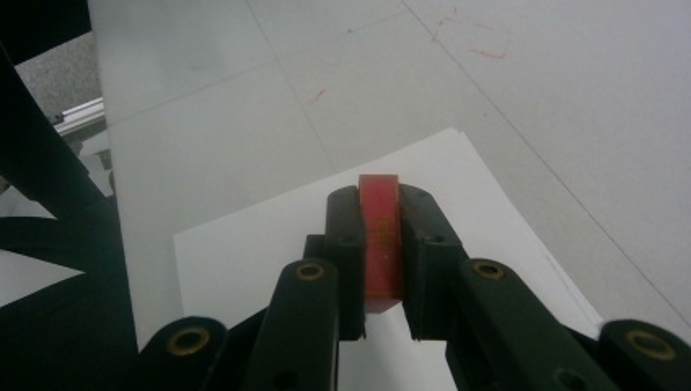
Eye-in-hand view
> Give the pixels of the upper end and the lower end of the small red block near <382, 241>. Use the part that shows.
<377, 173> and <387, 311>
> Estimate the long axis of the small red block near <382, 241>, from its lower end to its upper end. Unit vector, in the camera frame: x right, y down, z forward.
(-0.02, -0.87, 0.49)
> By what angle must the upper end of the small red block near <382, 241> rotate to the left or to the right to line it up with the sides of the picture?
Turn it 4° right
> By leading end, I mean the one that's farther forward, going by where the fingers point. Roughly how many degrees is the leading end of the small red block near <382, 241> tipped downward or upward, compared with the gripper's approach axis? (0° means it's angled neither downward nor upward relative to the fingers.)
42° up
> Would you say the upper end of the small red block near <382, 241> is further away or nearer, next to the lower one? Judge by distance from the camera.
Further away
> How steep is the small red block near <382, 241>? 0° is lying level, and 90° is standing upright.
2°
